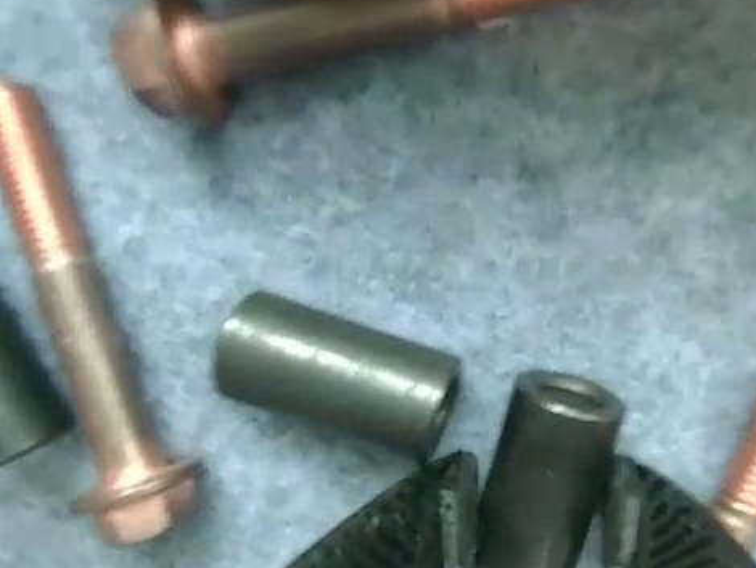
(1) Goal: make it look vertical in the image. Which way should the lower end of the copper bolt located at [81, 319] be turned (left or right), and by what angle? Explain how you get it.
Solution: Ends: lower [155, 535]; upper [4, 80]
Result: Turn it left by 18°
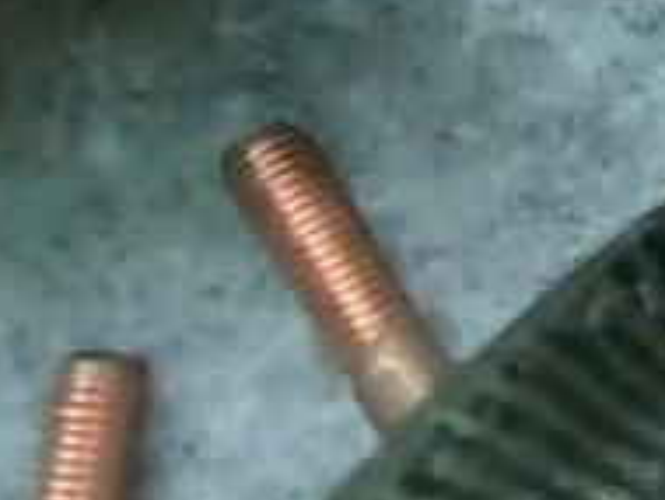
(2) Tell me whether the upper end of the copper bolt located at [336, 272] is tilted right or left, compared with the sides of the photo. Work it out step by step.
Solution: Ends: upper [251, 135]; lower [420, 408]
Result: Left
